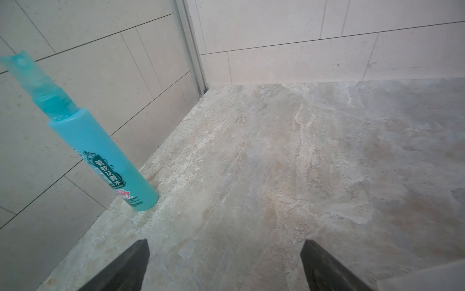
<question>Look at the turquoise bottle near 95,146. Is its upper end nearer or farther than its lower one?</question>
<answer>Nearer.</answer>
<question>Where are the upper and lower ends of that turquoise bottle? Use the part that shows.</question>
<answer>9,54 and 151,207</answer>
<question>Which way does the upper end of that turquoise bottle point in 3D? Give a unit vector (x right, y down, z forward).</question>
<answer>x=-0.21, y=-0.76, z=-0.62</answer>
